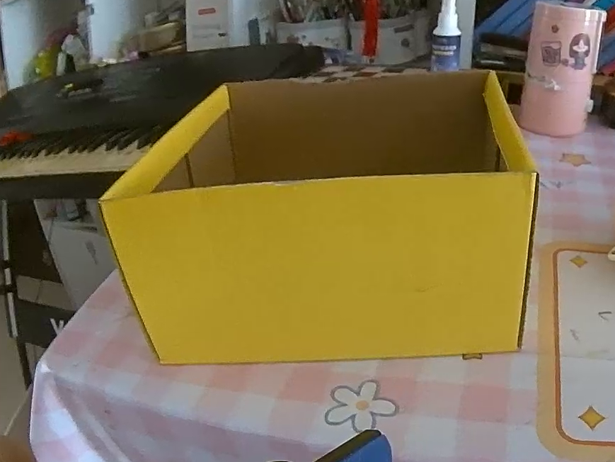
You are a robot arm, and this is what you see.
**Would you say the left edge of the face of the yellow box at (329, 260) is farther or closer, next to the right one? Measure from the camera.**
farther

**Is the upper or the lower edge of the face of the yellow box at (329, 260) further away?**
the lower edge

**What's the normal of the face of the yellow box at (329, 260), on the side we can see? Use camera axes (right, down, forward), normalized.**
[-0.17, 0.52, -0.84]

